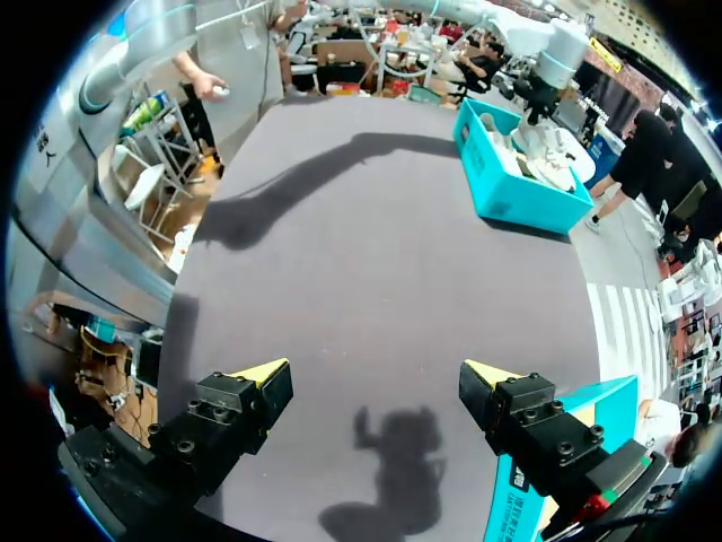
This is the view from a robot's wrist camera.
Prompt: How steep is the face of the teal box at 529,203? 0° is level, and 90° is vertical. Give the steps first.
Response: Normal (right, down, forward): [-0.06, 0.90, -0.43]
Up: [0.02, -0.44, -0.90]
Result: 90°.

